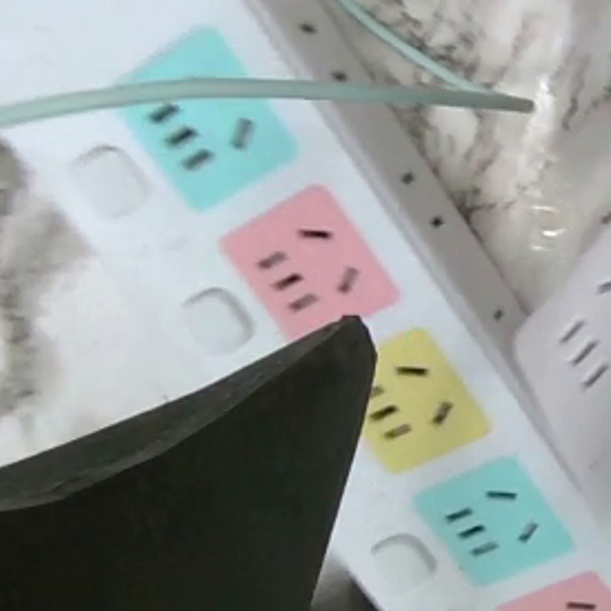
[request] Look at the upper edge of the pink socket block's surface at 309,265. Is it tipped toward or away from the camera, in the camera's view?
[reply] toward the camera
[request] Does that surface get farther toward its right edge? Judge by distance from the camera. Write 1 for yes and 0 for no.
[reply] 0
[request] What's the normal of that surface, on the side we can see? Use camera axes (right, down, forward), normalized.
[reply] [-0.42, 0.42, -0.81]
